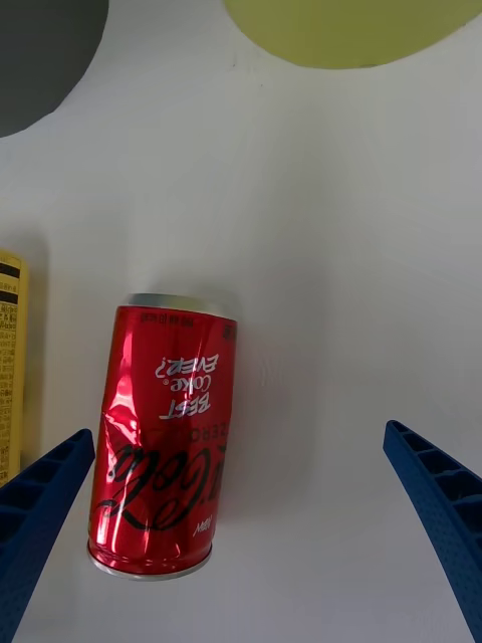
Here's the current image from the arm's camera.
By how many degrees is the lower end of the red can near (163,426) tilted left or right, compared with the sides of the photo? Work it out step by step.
Ends: lower (142,579); upper (182,297)
Result: 8 degrees left

